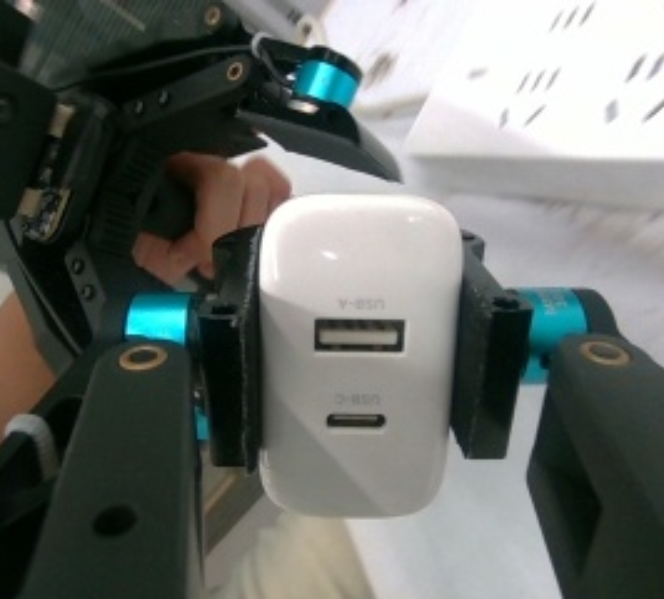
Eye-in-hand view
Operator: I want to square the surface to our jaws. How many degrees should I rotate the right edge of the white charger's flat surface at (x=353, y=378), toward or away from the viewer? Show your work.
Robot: Normal (right, down, forward): [-0.02, 0.23, -0.97]
Line between the fingertips: [1.00, 0.01, 0.07]
Result: turn it 5 degrees away from the viewer
